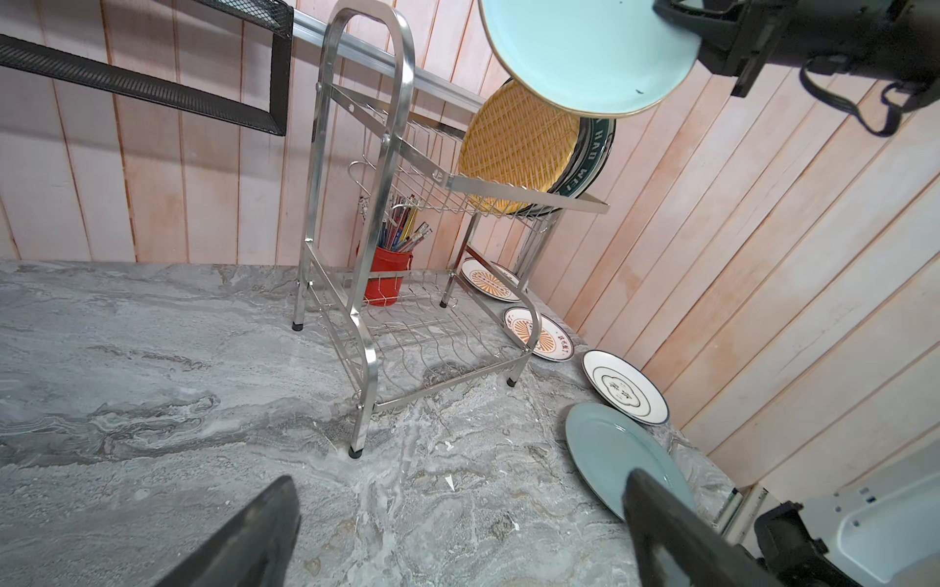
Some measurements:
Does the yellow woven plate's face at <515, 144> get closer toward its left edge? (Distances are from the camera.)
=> no
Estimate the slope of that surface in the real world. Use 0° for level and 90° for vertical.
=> 73°
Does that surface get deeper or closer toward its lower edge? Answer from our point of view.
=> closer
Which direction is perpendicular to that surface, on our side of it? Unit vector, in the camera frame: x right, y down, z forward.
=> x=-0.57, y=-0.15, z=-0.81
